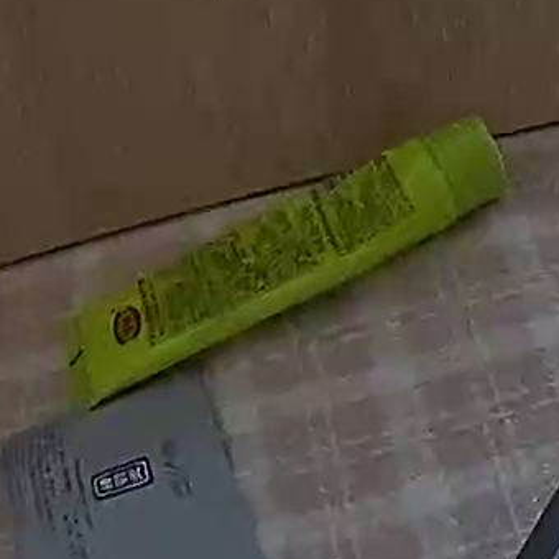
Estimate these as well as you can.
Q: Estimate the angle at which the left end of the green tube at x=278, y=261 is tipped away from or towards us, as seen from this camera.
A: 4° away from us
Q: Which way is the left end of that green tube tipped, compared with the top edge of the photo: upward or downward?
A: Downward
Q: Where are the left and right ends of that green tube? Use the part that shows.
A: x=62, y=378 and x=502, y=151
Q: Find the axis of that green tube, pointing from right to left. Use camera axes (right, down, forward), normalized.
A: [-0.90, 0.44, 0.08]
